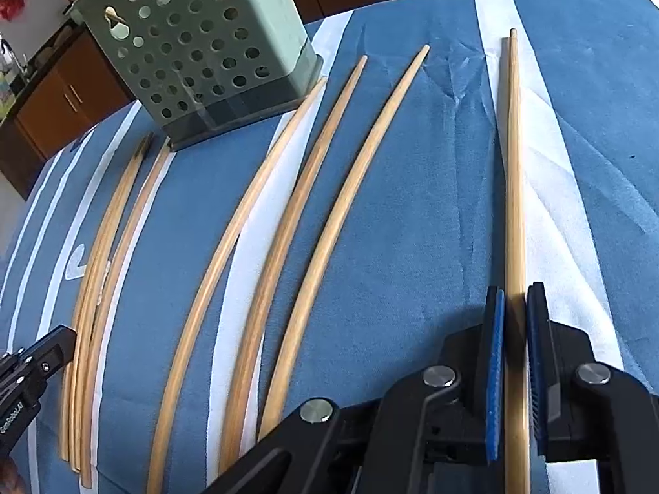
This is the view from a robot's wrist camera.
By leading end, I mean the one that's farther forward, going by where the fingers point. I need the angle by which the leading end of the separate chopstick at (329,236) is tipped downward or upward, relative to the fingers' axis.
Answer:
up by 38 degrees
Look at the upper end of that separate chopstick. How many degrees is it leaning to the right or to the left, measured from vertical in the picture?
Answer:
right by 22 degrees
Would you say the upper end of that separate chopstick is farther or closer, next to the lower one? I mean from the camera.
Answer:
farther
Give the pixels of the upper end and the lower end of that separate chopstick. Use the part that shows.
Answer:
(426,44) and (264,437)
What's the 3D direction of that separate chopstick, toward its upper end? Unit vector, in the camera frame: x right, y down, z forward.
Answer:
x=0.37, y=-0.85, z=0.37
